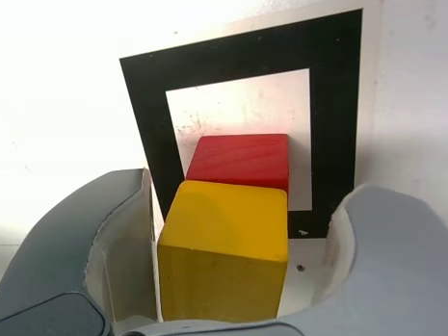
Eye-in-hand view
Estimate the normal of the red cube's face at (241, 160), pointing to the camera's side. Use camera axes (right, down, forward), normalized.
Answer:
x=-0.06, y=-0.85, z=-0.52
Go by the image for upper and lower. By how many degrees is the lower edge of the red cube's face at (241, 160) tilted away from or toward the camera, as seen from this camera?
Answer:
59 degrees toward.
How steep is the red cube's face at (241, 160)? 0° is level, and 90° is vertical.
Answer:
87 degrees.
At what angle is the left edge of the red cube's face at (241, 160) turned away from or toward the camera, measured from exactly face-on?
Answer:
4 degrees away.
